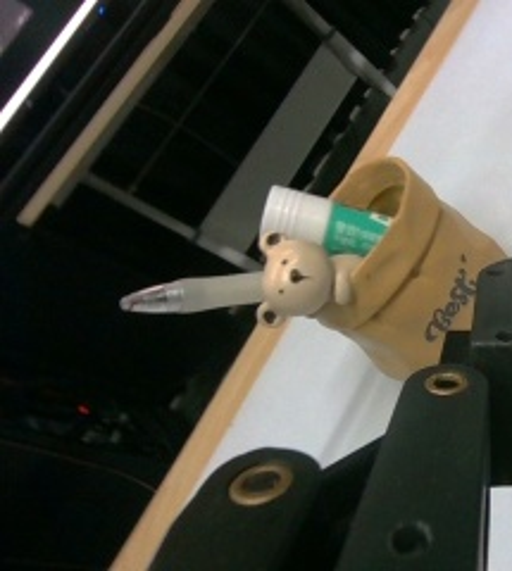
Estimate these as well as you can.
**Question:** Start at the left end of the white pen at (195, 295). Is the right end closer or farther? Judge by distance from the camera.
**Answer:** Farther

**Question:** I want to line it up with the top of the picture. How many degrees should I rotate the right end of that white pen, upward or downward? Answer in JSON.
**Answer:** {"turn": "down", "degrees": 8}

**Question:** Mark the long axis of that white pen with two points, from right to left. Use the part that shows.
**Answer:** (263, 286) and (120, 305)

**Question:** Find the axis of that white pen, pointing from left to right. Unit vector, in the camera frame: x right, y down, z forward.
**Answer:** (0.88, -0.13, 0.45)

